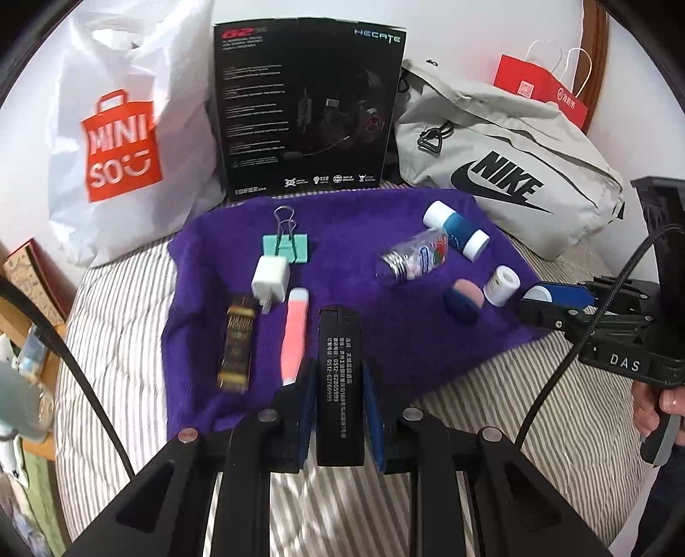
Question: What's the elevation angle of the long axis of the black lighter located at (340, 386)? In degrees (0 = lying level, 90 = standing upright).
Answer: 6 degrees

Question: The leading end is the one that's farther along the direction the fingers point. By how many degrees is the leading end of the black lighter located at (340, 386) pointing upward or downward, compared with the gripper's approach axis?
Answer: 44 degrees up

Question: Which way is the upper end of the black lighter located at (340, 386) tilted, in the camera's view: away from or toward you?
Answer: away

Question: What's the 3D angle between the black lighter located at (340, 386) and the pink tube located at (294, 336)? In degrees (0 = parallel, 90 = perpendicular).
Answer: 6 degrees

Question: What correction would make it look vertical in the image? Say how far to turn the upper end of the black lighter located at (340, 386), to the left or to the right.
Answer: turn it 1 degree right

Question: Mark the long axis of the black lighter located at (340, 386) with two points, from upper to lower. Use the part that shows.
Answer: (338, 305) and (342, 467)

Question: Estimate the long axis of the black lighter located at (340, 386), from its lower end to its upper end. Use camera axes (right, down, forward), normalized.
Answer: x=-0.03, y=-0.82, z=0.57

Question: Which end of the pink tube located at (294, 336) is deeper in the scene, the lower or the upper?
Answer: upper

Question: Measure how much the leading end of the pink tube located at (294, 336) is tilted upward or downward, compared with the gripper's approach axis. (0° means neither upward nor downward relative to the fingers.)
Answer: 39 degrees up

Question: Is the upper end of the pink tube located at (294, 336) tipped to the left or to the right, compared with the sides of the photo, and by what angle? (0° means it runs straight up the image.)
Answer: 7 degrees right

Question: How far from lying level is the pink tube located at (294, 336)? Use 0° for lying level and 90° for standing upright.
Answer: 1 degree

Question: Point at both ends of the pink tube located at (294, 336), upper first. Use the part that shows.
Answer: (301, 287) and (288, 385)

